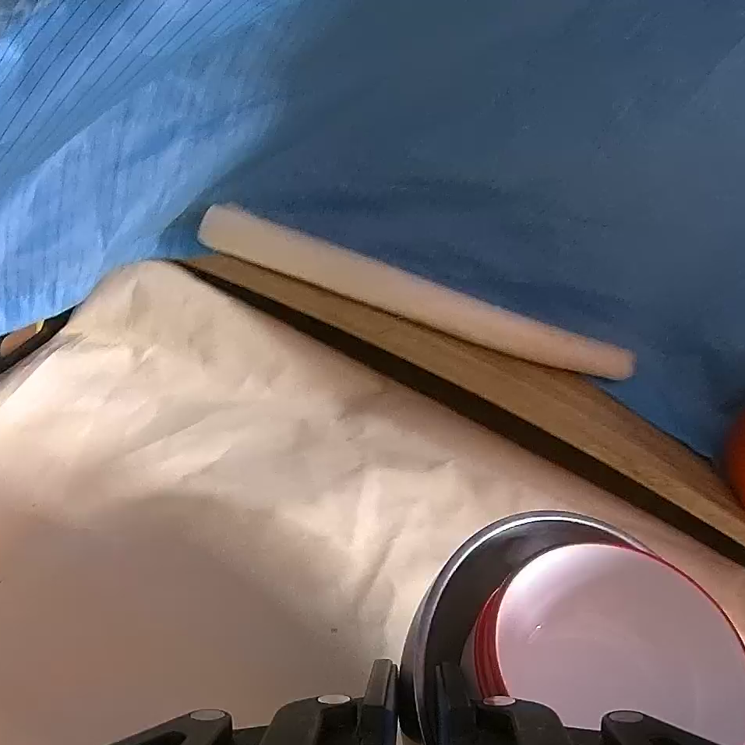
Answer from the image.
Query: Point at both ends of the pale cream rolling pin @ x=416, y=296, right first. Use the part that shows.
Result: x=626, y=386 and x=198, y=230
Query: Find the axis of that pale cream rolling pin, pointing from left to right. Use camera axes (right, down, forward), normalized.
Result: x=0.94, y=0.31, z=0.14
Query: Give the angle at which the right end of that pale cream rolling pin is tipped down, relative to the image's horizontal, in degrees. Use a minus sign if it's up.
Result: 20
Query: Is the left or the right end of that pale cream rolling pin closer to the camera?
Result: left
